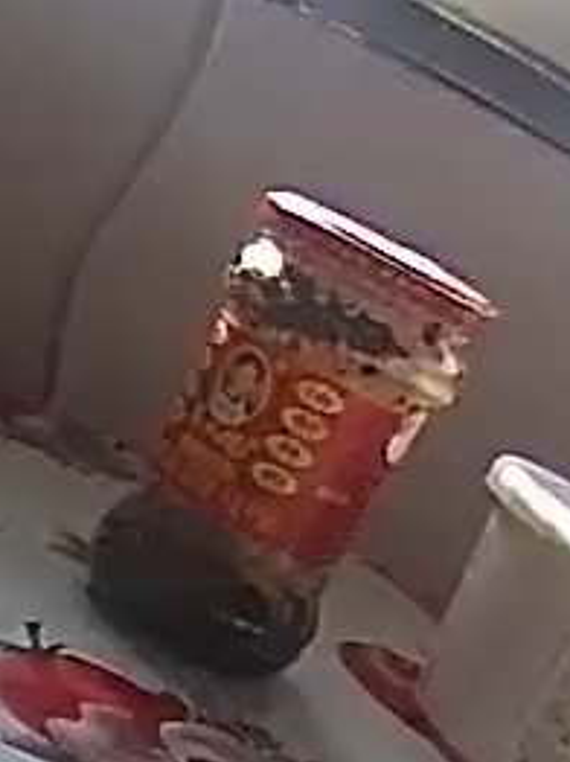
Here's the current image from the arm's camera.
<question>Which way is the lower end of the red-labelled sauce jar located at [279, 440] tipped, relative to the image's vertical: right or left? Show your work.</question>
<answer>Ends: lower [164, 647]; upper [391, 237]
Result: left</answer>
